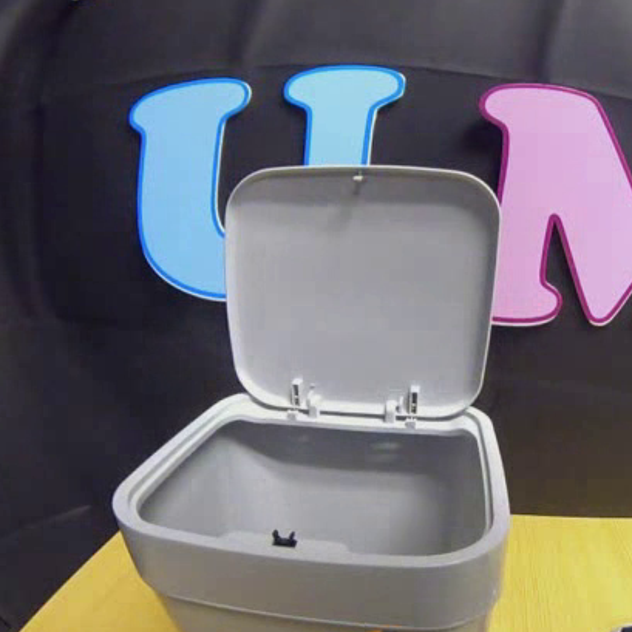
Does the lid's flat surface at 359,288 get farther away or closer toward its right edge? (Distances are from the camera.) Closer
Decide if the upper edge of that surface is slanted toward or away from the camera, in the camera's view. Toward the camera
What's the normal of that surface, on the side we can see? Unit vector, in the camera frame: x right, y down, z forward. [-0.25, 0.23, -0.94]
